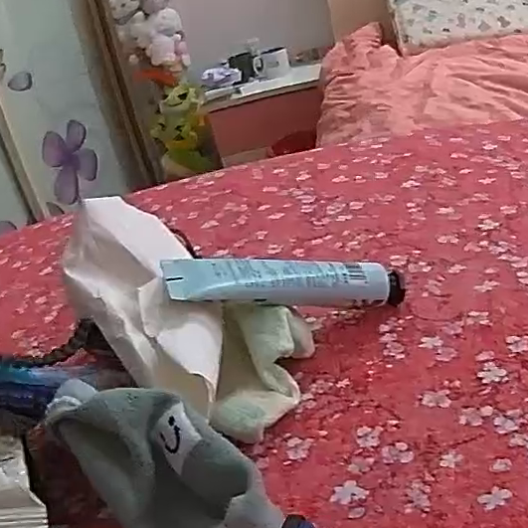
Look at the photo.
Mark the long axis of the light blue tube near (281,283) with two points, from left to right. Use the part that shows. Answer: (158,280) and (404,288)
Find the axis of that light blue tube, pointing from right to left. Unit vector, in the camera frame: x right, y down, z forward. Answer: (-0.96, -0.05, -0.28)
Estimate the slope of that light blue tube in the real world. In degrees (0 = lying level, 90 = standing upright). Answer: 25°
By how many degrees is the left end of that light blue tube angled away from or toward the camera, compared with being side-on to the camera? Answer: 18° toward the camera
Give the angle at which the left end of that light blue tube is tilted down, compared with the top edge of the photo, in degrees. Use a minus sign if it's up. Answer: -2
